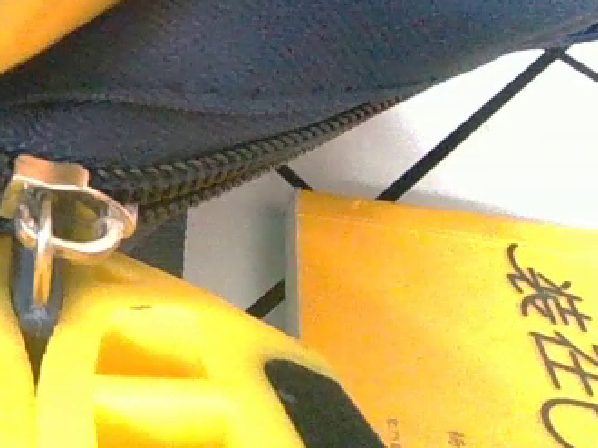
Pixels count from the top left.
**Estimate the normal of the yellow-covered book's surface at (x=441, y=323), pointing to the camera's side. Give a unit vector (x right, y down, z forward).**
x=0.22, y=-0.46, z=-0.86

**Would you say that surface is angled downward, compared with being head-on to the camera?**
no

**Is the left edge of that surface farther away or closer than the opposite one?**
closer

